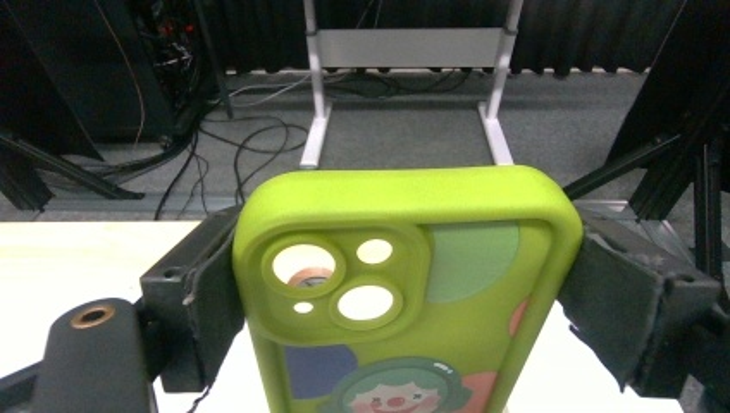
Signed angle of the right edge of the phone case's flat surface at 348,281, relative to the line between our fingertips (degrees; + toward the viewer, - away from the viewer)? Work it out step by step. Normal (right, down, forward): (0.10, 0.50, -0.86)
Line between the fingertips: (1.00, 0.01, 0.01)
Result: -5
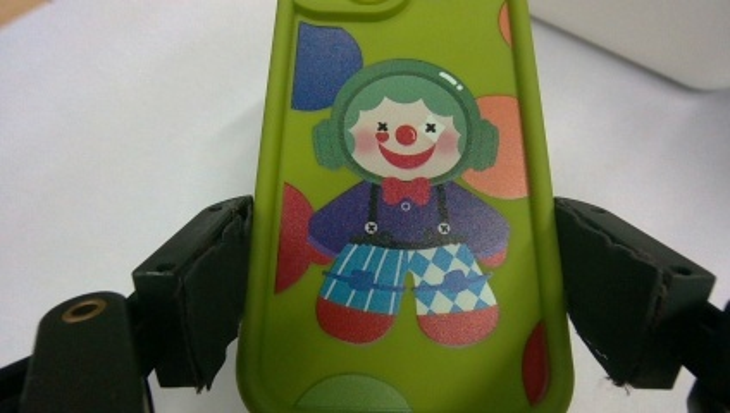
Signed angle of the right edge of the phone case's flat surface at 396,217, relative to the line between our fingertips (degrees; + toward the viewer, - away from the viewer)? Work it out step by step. Normal (right, down, forward): (0.00, -0.28, -0.96)
Line between the fingertips: (1.00, 0.01, 0.00)
Result: 0
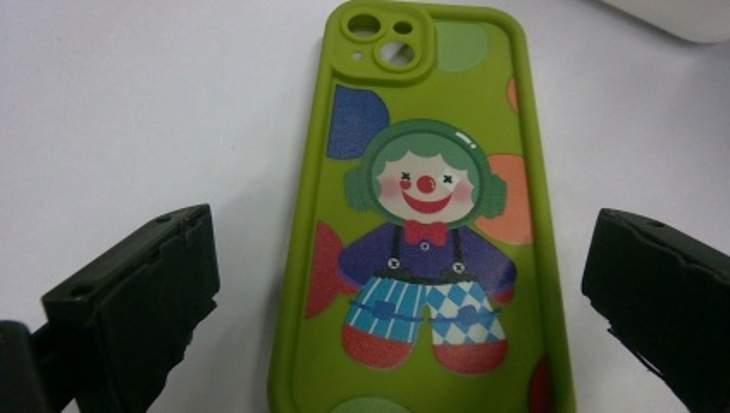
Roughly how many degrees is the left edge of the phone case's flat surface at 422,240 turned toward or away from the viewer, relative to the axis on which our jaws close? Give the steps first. Normal (right, down, forward): (0.02, -0.39, -0.92)
Line between the fingertips: (1.00, 0.01, 0.00)
Result: toward by 1°
